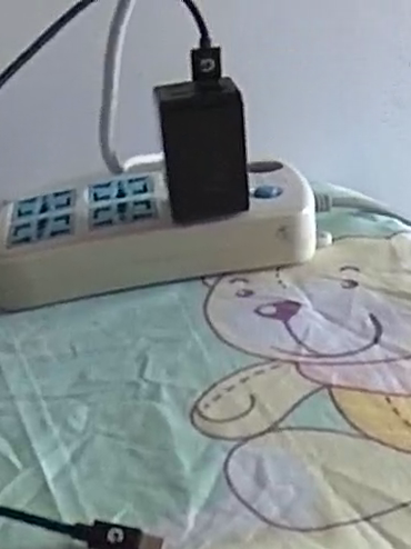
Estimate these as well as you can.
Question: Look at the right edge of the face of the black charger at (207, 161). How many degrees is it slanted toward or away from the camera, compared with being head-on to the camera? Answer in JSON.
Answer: {"direction": "away", "degrees": 6}

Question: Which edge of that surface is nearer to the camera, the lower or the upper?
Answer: Upper.

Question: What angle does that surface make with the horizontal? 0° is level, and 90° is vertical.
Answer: 87 degrees.

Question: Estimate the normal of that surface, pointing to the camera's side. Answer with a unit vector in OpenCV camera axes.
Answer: [0.10, 0.46, -0.88]

